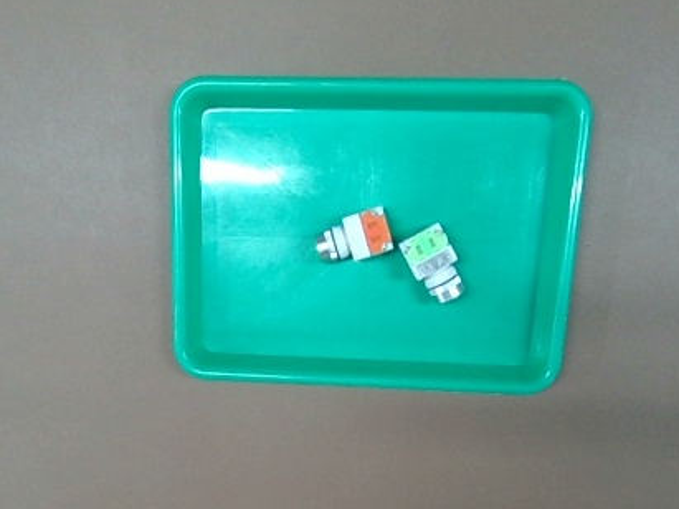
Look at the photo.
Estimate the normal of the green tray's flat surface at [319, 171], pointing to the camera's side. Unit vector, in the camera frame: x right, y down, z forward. (-0.03, 0.04, -1.00)
